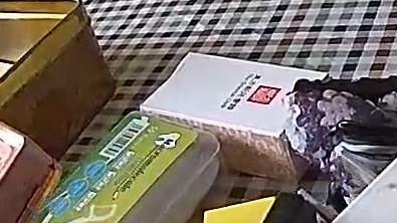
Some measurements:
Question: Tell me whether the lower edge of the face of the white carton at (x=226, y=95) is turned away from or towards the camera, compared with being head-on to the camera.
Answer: towards

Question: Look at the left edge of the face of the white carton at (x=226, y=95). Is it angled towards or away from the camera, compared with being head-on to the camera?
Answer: away

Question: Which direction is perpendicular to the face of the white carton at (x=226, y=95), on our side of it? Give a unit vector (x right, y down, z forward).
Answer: [-0.33, -0.76, -0.56]

